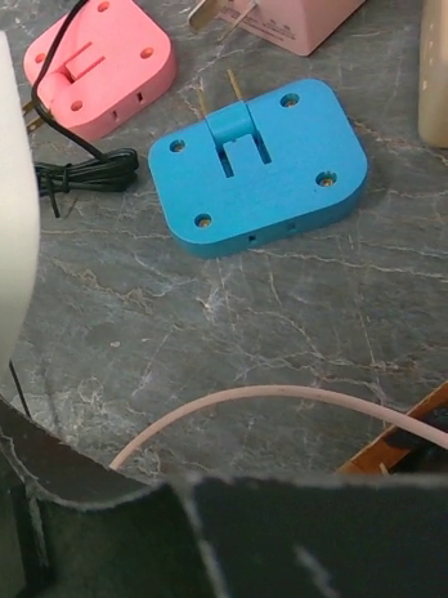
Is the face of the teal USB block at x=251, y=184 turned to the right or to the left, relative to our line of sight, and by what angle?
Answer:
Left by 7°.
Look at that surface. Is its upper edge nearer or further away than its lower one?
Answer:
Further away.
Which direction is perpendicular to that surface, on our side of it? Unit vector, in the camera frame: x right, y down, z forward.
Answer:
x=-0.12, y=-0.31, z=-0.95
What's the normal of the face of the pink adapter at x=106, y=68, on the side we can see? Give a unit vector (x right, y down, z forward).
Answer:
x=-0.12, y=-0.27, z=-0.95
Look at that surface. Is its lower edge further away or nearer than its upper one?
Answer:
Nearer.
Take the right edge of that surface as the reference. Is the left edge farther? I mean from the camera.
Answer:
Yes.
